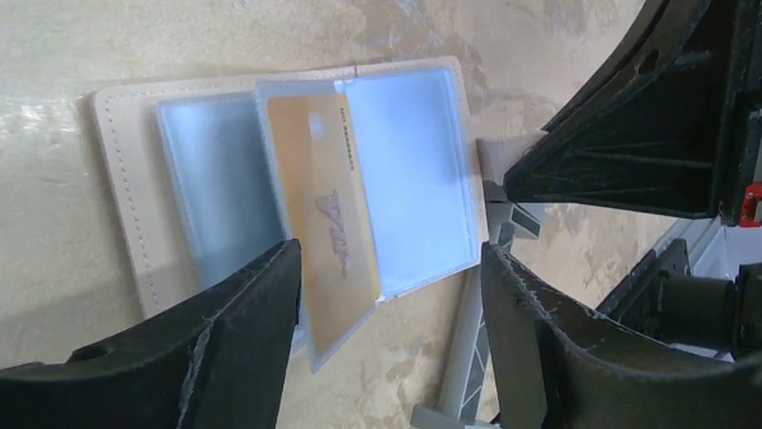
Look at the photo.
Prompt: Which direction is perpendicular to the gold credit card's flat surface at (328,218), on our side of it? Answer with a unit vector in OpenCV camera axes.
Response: (0.89, -0.07, -0.44)

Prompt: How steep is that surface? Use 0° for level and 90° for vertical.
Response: 22 deg

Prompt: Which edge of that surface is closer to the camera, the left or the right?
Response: left

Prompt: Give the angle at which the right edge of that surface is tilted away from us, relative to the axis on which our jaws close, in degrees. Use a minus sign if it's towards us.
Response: 67

